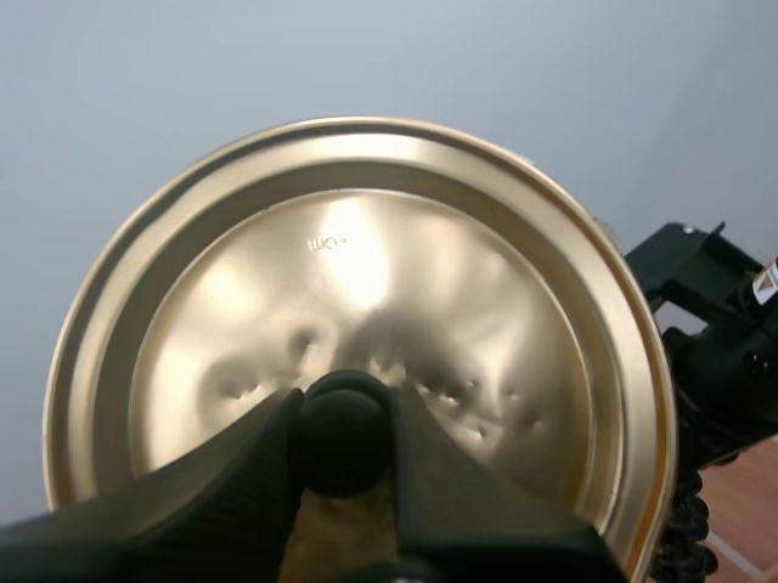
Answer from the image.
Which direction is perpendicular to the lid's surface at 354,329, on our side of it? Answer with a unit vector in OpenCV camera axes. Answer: x=-0.06, y=-0.07, z=-1.00
